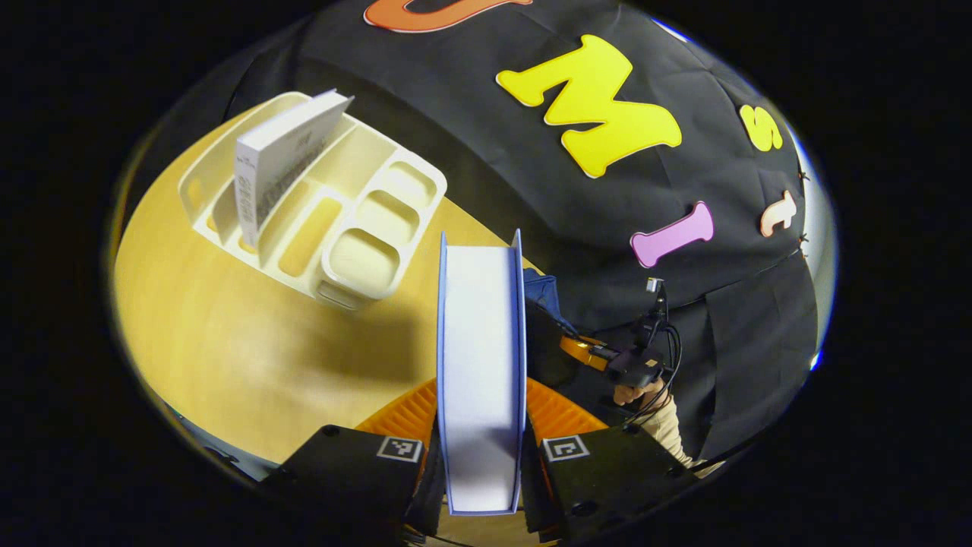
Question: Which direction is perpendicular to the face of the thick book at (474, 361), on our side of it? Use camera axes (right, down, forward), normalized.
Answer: x=0.03, y=-0.36, z=-0.93

